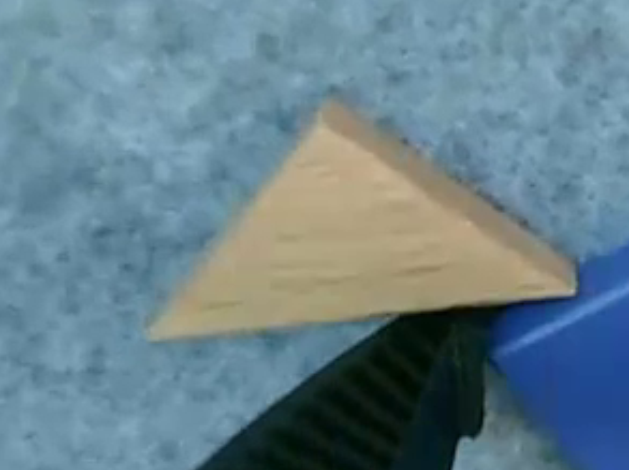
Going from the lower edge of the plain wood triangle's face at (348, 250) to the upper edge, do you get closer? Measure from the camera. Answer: yes
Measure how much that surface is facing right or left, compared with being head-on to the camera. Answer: left by 8 degrees
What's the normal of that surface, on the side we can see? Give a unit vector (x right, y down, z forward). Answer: (-0.15, 0.50, -0.85)
